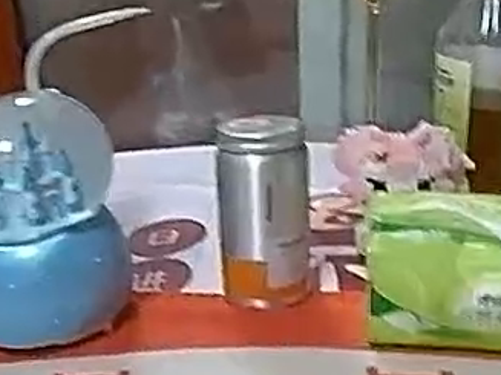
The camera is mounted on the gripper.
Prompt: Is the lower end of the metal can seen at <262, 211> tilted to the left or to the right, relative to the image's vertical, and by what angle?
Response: Right by 2 degrees

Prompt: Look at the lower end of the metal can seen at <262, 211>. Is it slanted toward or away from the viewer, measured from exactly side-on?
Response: Away

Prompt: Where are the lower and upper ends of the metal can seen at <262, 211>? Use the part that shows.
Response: <265, 308> and <260, 114>

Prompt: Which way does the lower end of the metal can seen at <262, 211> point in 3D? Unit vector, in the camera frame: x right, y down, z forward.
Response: (0.05, 0.97, 0.22)

